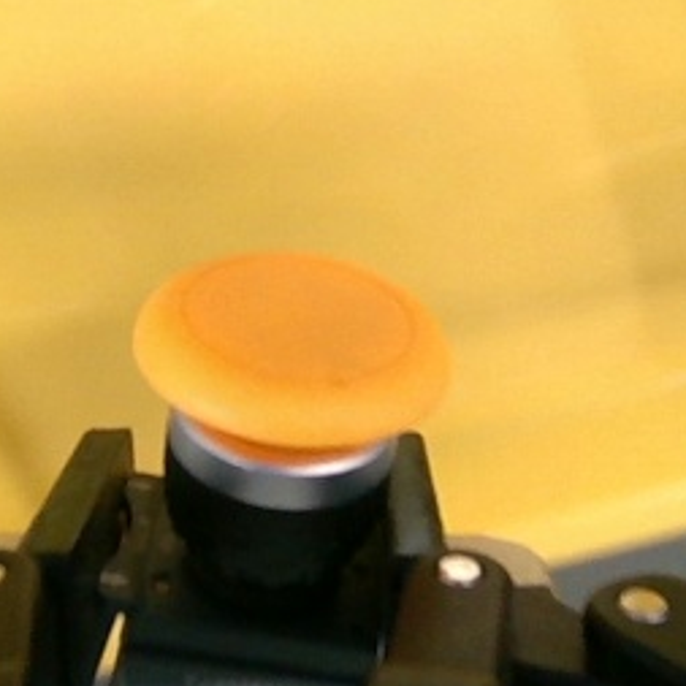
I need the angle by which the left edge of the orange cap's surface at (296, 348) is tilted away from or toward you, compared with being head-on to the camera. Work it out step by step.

Normal (right, down, forward): [0.11, -0.81, -0.58]
Result: 9° toward me

